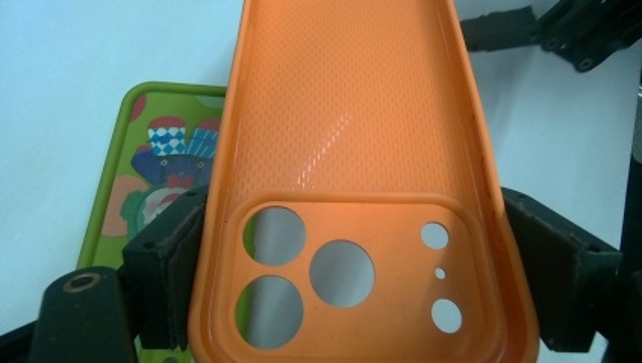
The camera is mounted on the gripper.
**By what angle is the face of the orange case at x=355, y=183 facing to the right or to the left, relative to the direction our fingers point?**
2 deg right.

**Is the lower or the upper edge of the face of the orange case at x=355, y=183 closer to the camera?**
Lower.

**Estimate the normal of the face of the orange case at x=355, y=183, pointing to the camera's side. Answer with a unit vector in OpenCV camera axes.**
(0.02, -0.43, -0.90)

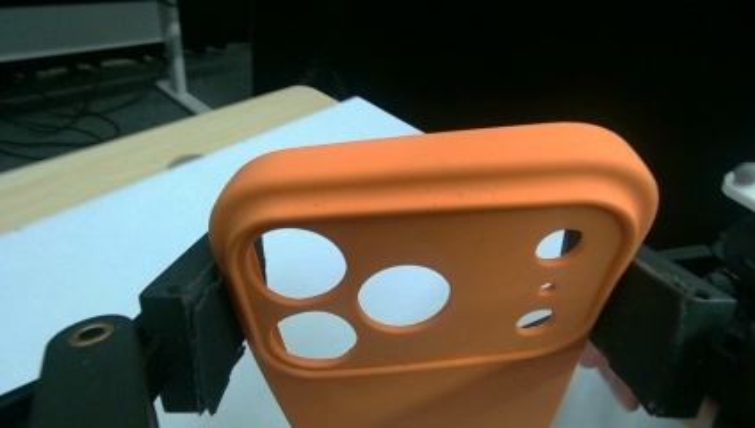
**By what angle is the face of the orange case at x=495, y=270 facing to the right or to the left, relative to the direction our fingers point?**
2 deg right.

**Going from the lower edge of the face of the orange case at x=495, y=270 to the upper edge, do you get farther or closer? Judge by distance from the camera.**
Closer.

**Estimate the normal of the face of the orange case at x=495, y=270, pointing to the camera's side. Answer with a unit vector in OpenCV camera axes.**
(0.03, 0.57, -0.82)

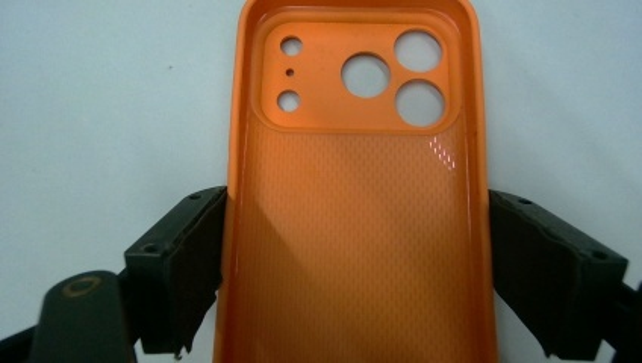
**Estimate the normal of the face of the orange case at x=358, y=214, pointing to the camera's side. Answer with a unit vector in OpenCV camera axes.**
(-0.02, -0.21, -0.98)

